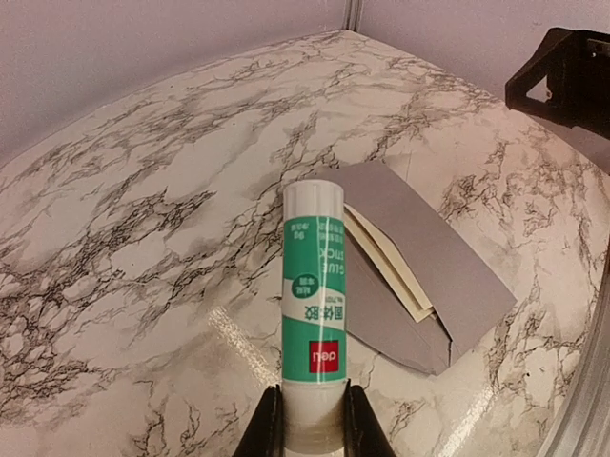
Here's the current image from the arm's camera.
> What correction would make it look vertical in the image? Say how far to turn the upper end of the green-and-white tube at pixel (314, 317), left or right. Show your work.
Ends: upper (311, 180); lower (316, 453)
Result: turn it right by 1 degree
